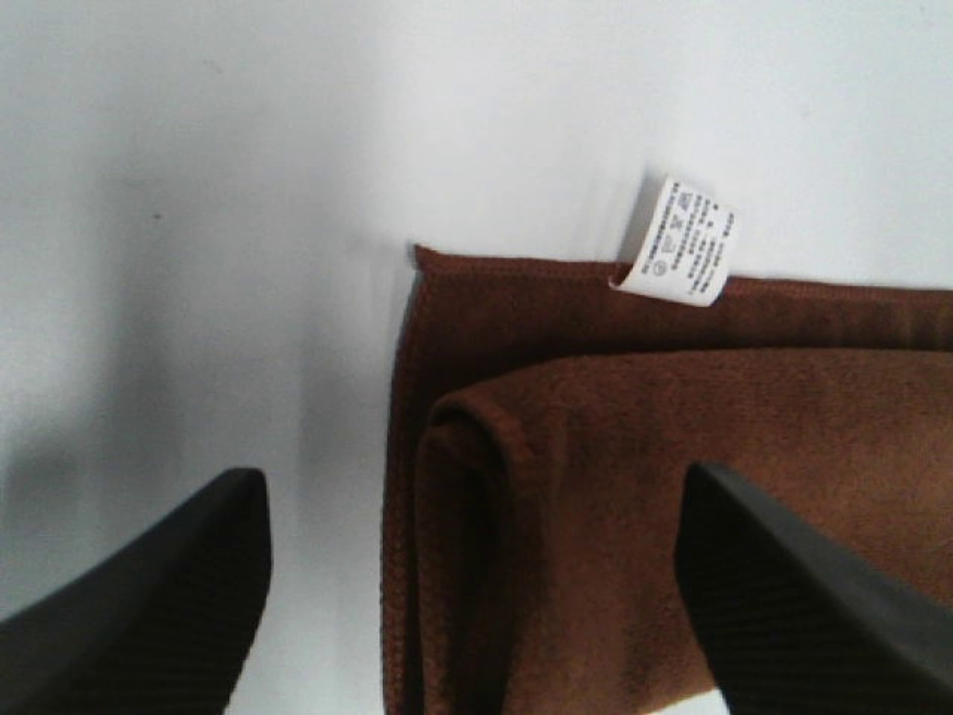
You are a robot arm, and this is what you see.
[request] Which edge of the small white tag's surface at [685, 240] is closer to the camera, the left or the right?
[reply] Left.
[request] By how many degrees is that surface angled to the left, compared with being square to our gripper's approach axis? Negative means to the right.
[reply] -17
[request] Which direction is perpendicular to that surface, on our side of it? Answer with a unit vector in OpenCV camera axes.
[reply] [0.30, 0.06, -0.95]
